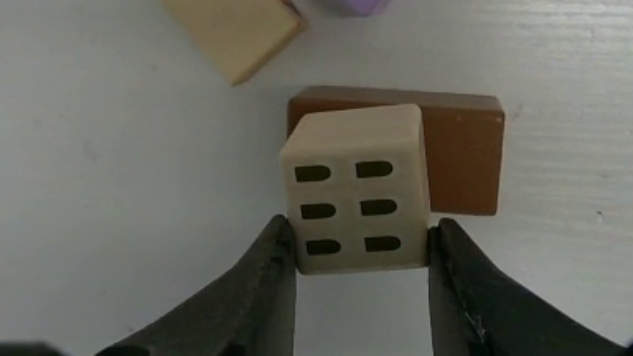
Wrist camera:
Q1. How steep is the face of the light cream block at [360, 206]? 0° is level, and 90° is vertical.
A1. 5°

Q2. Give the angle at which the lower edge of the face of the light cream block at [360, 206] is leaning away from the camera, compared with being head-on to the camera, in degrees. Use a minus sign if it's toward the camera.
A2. 22

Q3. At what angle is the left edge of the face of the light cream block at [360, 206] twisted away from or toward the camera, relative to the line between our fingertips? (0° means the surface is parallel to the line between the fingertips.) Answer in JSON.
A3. {"direction": "away", "degrees": 3}

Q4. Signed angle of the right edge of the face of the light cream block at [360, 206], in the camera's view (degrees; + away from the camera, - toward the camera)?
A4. -4

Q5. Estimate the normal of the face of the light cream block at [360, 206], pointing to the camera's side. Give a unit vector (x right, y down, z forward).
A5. [-0.14, 0.33, -0.94]

